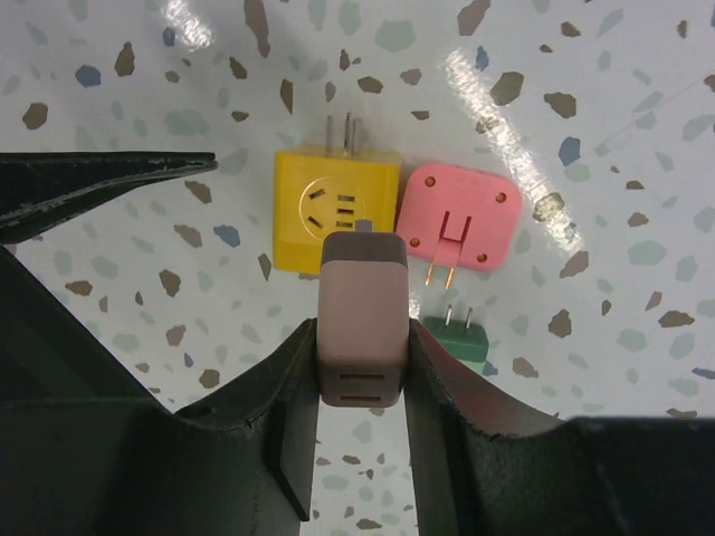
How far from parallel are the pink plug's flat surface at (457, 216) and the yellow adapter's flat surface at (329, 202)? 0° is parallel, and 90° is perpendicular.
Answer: 1°.
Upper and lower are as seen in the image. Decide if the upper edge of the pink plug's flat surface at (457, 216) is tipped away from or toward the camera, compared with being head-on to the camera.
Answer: Toward.
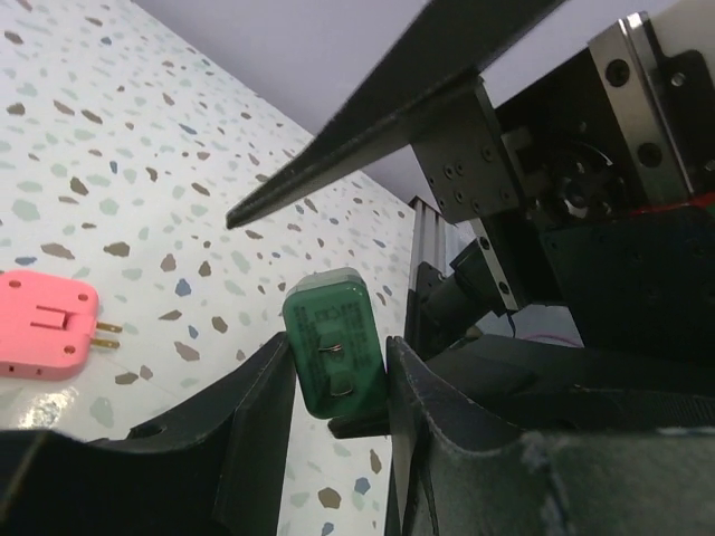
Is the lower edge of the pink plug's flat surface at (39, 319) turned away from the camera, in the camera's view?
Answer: No.
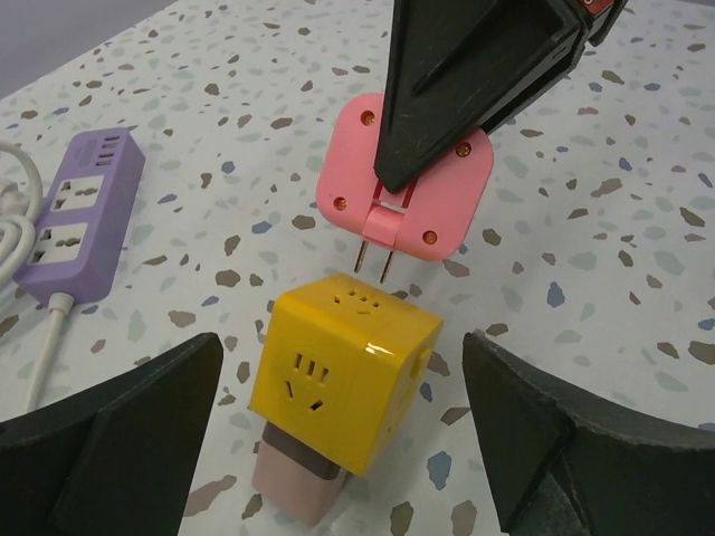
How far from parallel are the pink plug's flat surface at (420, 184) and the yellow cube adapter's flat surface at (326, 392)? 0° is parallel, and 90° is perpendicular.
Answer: 7°.
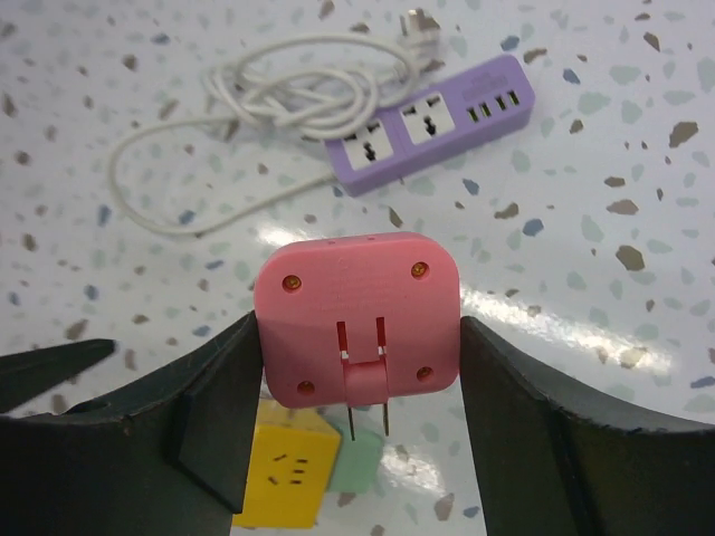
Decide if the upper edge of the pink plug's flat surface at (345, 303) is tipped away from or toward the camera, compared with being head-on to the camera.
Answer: Toward.
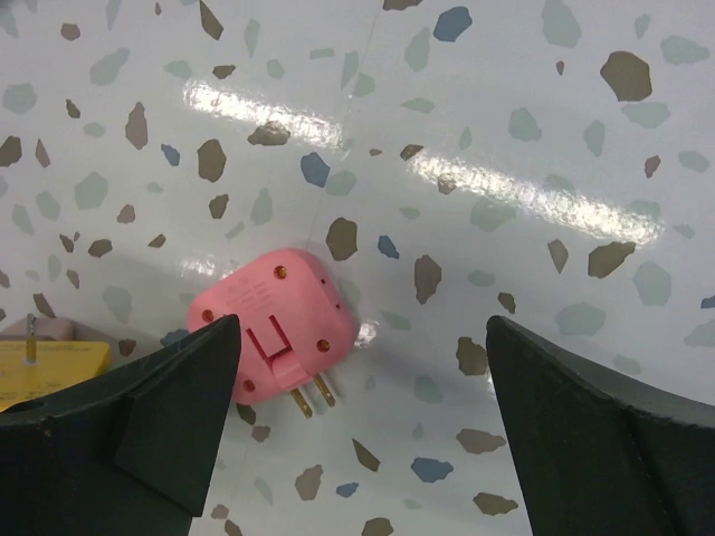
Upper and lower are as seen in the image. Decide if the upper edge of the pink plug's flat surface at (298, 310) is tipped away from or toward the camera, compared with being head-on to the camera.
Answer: Toward.
